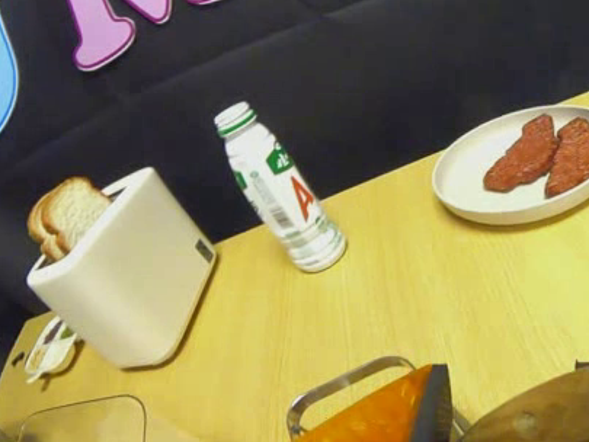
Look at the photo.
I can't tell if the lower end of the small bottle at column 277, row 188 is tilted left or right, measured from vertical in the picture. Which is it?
Right.
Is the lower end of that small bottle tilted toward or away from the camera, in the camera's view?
Away.
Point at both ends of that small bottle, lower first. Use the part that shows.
column 331, row 266 and column 230, row 107
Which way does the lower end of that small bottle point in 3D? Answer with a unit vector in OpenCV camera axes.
[0.49, 0.81, 0.33]
